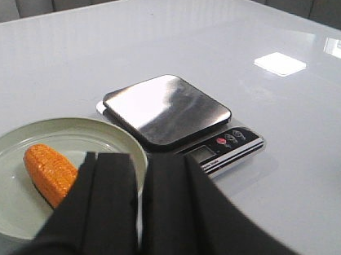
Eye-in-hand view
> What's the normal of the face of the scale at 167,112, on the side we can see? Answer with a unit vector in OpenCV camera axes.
x=0.08, y=-0.81, z=-0.58
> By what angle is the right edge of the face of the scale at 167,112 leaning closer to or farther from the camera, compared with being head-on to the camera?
farther from the camera by 8 degrees
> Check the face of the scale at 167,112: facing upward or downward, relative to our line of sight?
upward
